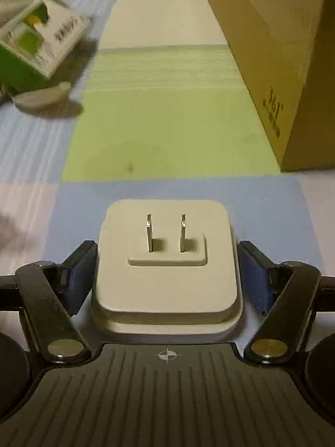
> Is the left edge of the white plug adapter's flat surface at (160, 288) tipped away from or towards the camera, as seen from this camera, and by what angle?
1° away from the camera
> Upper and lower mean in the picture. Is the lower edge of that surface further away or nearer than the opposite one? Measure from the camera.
nearer
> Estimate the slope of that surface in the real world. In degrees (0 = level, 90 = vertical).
2°
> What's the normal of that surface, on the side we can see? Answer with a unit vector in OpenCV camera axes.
x=0.00, y=-0.59, z=-0.81
